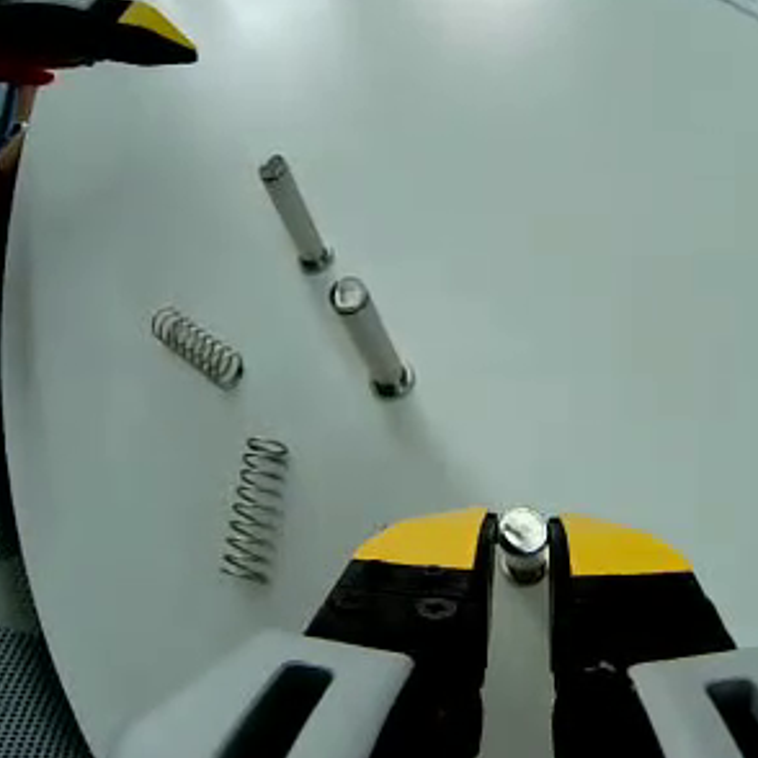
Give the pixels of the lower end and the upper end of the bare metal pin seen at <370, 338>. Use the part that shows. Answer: <400, 395> and <341, 279>
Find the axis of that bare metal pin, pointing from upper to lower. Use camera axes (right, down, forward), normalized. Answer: x=0.25, y=0.44, z=0.86
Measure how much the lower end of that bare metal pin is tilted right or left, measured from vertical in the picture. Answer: 27 degrees right.
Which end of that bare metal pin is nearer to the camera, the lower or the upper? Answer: The upper end.
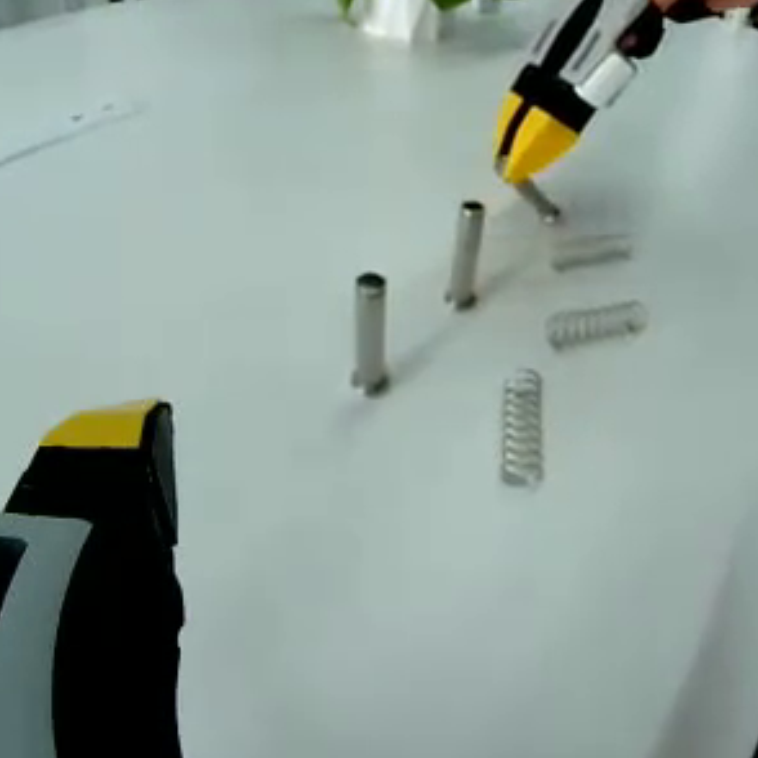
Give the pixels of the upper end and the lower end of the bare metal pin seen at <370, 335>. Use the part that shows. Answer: <370, 274> and <371, 395>
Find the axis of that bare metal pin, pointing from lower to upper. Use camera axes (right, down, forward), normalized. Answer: x=0.01, y=-0.65, z=-0.76
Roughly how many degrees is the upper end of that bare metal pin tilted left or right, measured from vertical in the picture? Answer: 0 degrees.
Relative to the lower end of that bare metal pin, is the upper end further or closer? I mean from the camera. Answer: Closer.
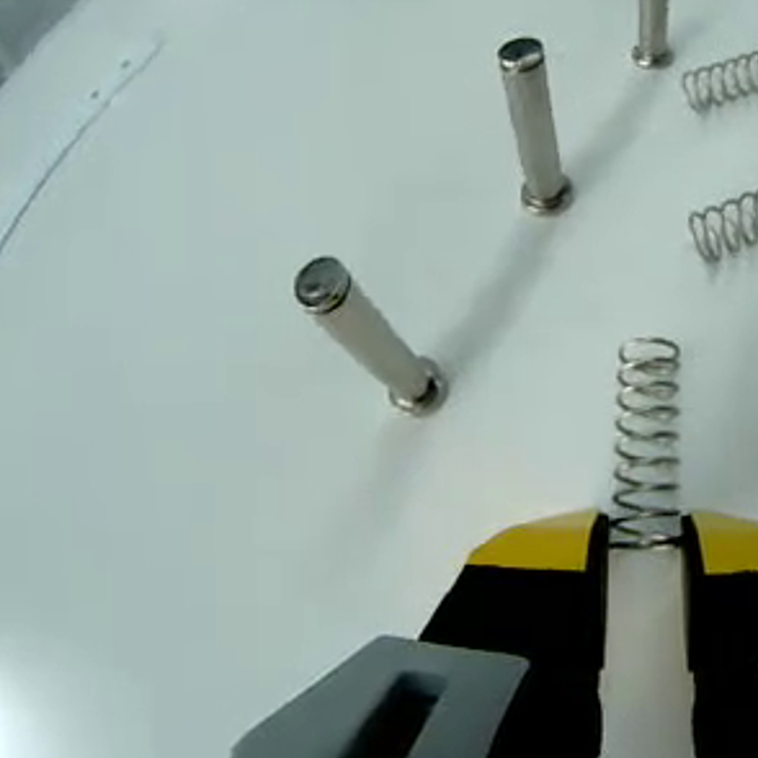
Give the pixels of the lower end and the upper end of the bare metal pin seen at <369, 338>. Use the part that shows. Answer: <437, 407> and <306, 266>
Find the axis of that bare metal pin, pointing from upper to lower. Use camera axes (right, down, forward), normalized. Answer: x=0.41, y=0.36, z=0.84
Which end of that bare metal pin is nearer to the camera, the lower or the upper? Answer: The upper end.
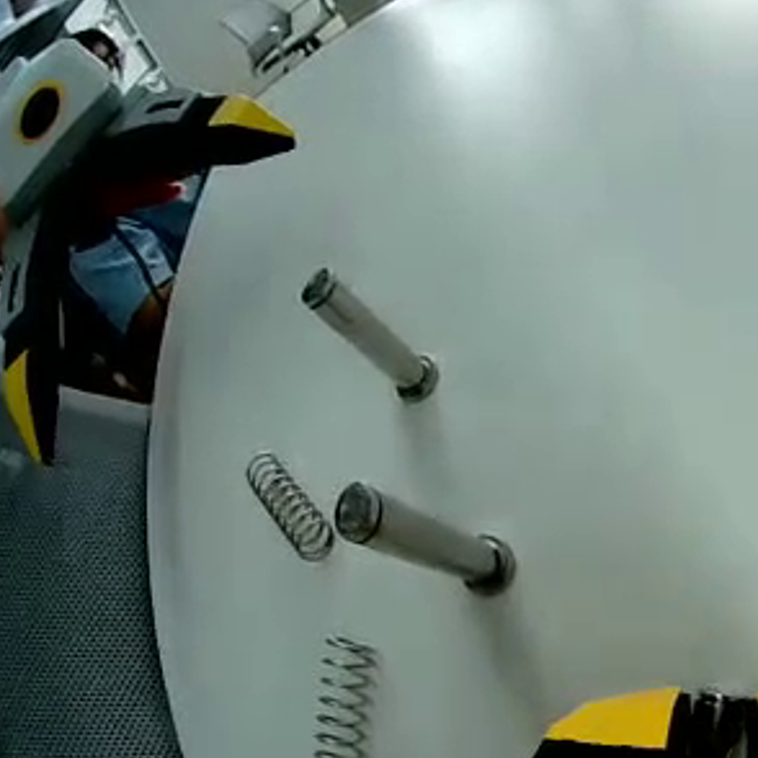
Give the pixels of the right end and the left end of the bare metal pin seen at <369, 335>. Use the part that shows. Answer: <432, 391> and <309, 278>
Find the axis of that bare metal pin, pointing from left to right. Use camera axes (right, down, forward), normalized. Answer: x=0.59, y=0.44, z=0.68
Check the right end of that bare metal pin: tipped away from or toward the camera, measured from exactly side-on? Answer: Away from the camera.
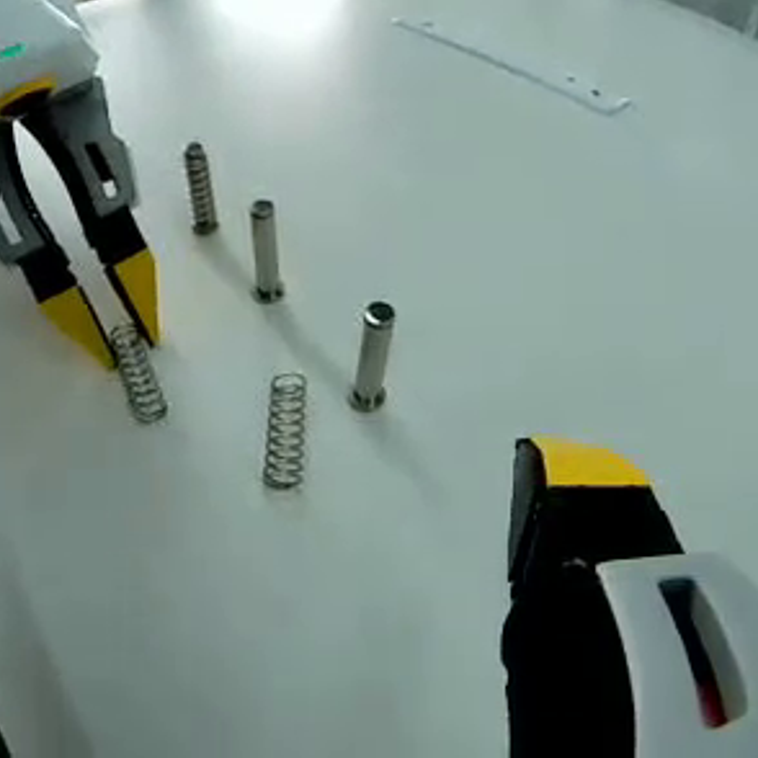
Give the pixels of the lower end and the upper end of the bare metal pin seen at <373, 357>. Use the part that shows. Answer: <364, 411> and <381, 302>
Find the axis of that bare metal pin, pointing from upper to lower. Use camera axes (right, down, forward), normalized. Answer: x=-0.10, y=0.59, z=0.80
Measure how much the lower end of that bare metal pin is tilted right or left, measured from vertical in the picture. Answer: 9 degrees left.
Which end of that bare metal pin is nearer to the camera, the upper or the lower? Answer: The upper end.
